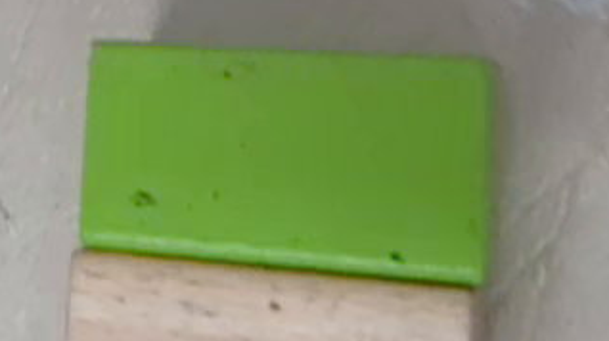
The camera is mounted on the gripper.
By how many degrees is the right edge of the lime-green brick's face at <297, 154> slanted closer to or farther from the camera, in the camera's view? closer to the camera by 11°
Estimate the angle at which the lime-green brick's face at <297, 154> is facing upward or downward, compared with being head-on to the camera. 0°
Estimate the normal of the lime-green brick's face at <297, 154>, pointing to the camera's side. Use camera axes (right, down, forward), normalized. (-0.19, 0.01, -0.98)
